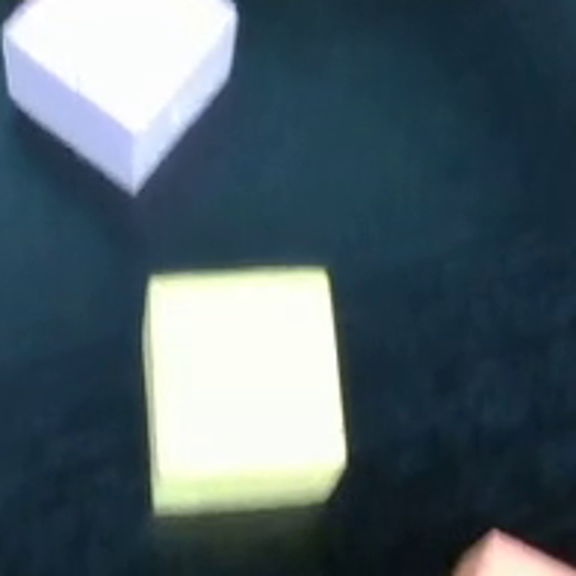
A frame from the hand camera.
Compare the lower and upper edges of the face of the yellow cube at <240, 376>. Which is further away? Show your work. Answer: Normal (right, down, forward): (0.06, -0.22, -0.97)
Result: Upper
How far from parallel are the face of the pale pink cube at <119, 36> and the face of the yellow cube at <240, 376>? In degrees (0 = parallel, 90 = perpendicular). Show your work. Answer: Normal (right, down, forward): (0.08, -0.31, -0.95)
Other normal: (0.06, -0.22, -0.97)
Result: 5 deg
